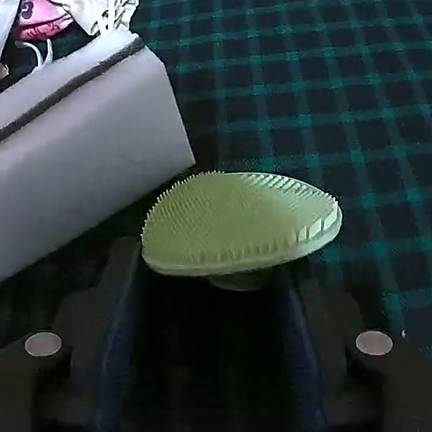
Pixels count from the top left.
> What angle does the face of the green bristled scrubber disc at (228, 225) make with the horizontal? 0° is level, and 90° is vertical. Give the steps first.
Normal (right, down, forward): (-0.18, -0.77, -0.61)
Up: (-0.17, -0.51, -0.85)
Result: 21°
